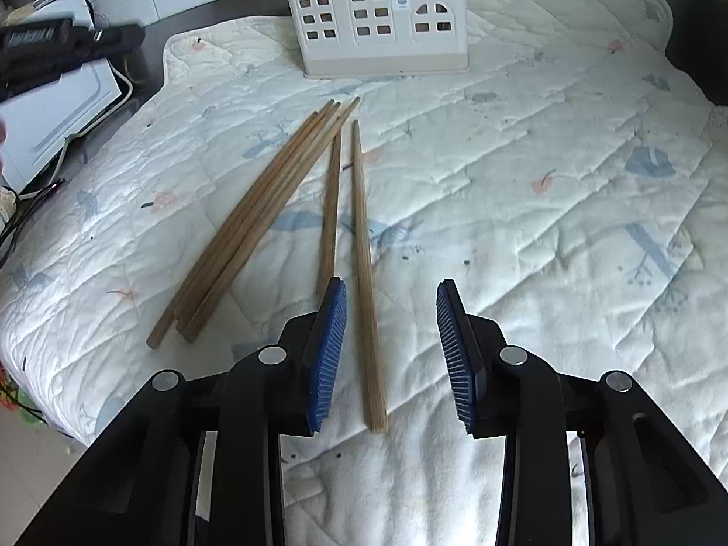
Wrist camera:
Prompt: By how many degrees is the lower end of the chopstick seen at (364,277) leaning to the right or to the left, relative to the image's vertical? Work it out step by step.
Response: Ends: lower (378,432); upper (355,120)
Result: 4° right

